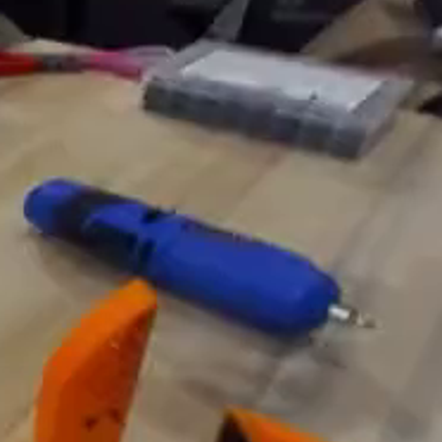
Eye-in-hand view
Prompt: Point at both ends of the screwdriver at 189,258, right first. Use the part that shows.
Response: 369,331 and 28,193

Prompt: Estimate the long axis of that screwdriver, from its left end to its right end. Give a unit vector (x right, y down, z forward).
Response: x=0.86, y=0.37, z=-0.36

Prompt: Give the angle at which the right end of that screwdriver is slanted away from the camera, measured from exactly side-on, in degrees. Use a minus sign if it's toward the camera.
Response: -22

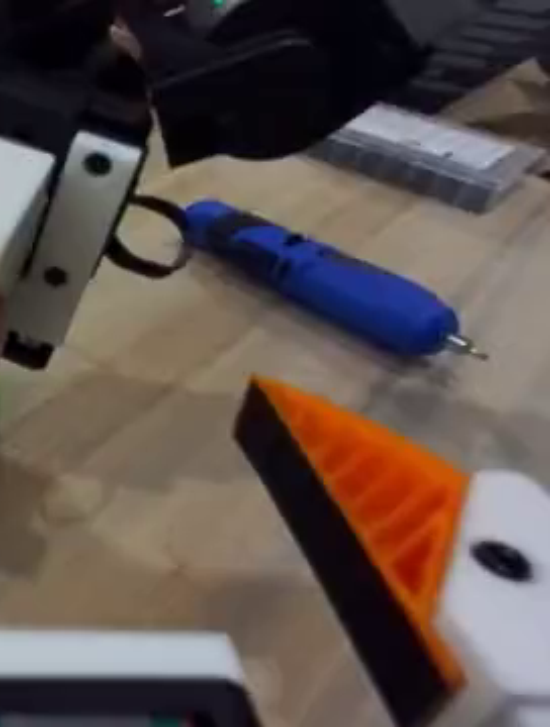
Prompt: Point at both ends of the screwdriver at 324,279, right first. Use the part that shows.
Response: 483,361 and 186,209

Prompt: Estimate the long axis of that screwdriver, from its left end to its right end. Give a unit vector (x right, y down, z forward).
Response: x=0.77, y=0.54, z=-0.33

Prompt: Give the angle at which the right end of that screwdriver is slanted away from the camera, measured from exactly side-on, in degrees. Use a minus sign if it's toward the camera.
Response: -21

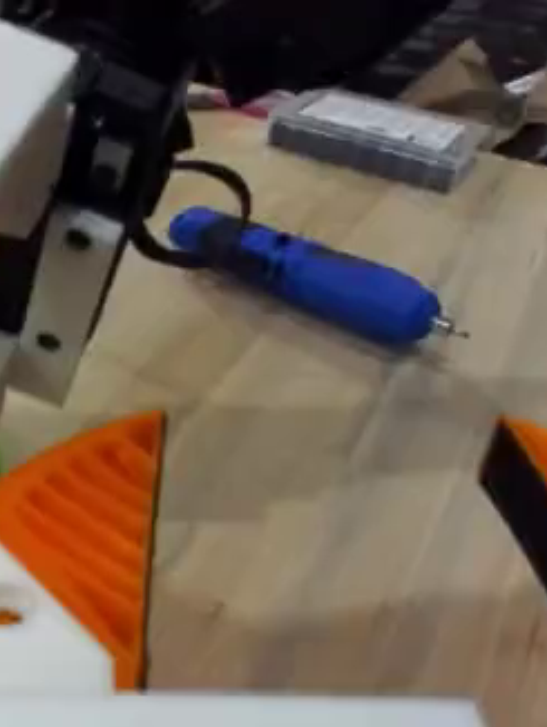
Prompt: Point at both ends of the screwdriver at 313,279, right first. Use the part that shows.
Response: 465,339 and 171,222

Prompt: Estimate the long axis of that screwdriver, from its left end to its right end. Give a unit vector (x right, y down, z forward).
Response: x=0.84, y=0.41, z=-0.35

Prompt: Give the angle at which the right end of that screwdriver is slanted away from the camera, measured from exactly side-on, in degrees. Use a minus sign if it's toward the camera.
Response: -21

